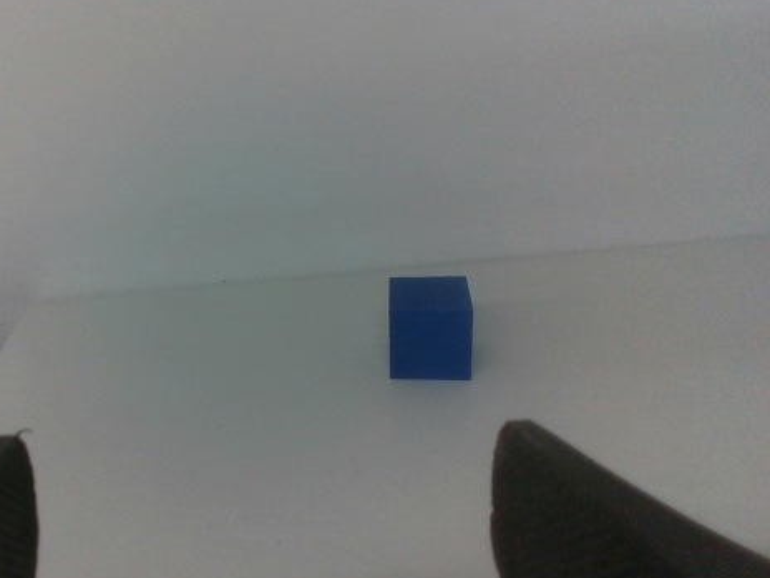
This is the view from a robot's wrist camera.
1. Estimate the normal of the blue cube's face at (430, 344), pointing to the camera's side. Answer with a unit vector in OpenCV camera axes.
x=-0.09, y=0.51, z=-0.86
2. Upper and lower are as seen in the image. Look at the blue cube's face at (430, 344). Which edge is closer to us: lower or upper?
the upper edge
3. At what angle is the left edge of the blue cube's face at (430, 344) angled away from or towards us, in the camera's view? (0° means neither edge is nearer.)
away from us by 3 degrees
